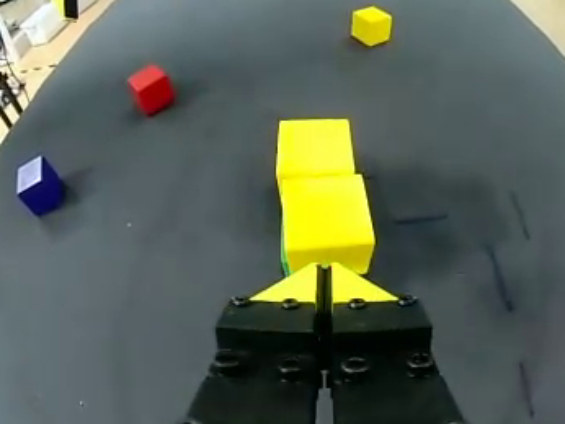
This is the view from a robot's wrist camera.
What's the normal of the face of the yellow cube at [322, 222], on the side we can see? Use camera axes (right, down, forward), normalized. [-0.16, -0.64, -0.75]
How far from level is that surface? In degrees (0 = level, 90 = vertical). 9°
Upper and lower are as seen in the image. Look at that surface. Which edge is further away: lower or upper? the upper edge
